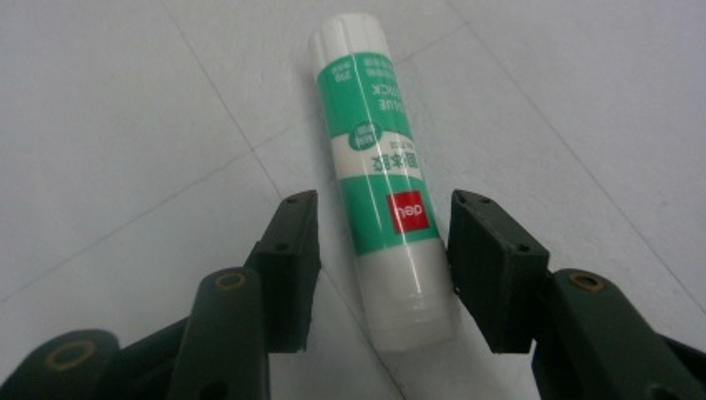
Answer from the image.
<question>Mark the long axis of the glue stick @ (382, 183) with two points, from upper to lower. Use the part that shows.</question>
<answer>(342, 15) and (420, 347)</answer>
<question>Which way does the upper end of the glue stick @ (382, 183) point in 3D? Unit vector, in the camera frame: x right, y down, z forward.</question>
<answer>(-0.22, -0.97, 0.14)</answer>
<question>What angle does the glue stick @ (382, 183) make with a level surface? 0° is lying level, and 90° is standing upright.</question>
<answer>3 degrees</answer>
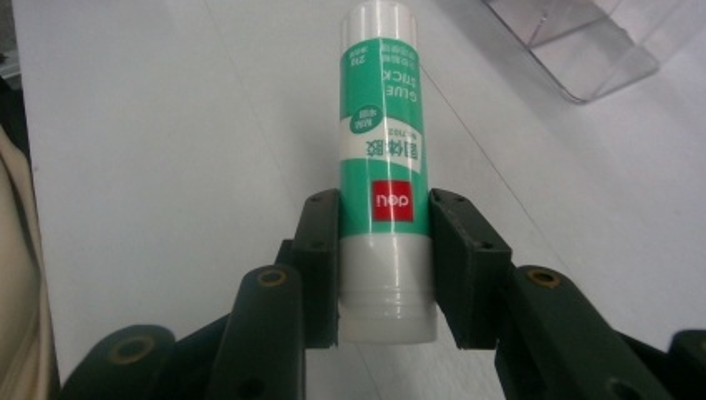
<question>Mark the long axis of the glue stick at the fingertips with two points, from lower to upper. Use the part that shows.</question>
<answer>(387, 342) and (379, 1)</answer>
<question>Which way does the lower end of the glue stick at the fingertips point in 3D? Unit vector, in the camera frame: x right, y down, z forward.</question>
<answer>(0.00, 0.98, -0.22)</answer>
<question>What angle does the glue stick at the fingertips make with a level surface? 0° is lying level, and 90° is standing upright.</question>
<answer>10 degrees</answer>
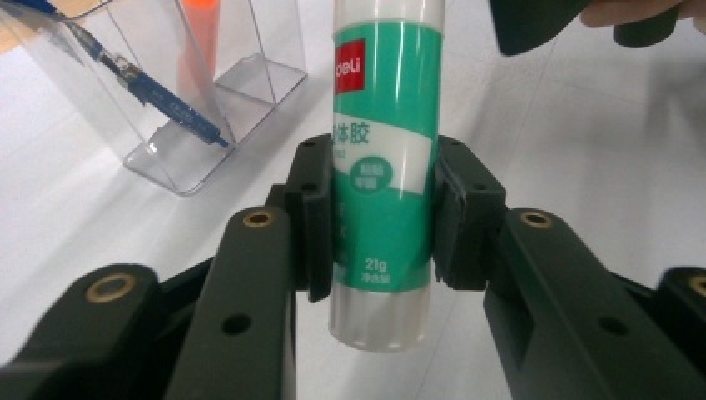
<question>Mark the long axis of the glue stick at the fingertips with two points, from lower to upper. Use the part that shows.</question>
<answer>(378, 350) and (389, 0)</answer>
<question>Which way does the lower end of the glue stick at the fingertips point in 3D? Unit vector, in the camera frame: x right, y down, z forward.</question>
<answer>(-0.02, 0.99, 0.12)</answer>
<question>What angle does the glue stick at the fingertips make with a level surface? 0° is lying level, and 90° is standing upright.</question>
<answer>42 degrees</answer>
